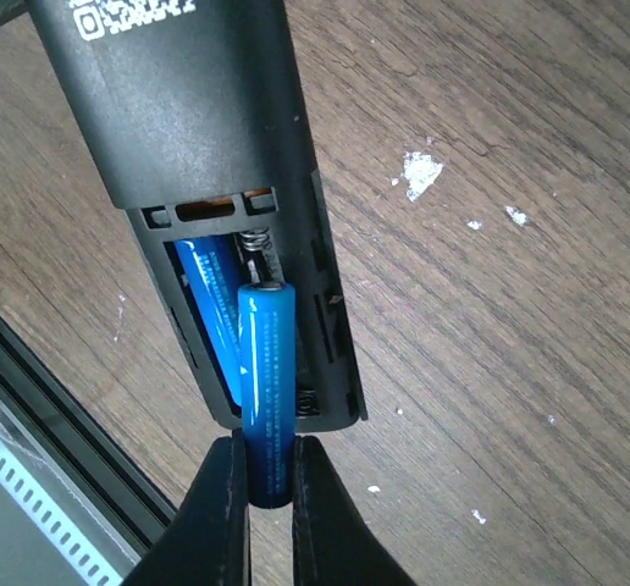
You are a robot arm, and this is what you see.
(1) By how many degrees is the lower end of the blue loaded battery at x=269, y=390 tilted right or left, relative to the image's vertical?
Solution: 1° right
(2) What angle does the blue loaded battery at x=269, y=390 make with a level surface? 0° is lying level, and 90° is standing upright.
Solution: 2°
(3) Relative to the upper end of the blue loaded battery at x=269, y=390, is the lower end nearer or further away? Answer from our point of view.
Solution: further away
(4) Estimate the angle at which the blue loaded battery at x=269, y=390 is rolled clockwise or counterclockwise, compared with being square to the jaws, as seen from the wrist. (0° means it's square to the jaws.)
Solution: 0°
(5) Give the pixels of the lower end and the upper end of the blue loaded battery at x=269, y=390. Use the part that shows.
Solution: x=270, y=507 and x=267, y=282
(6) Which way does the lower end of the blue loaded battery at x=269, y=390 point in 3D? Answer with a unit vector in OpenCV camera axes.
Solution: [-0.01, 0.98, 0.22]
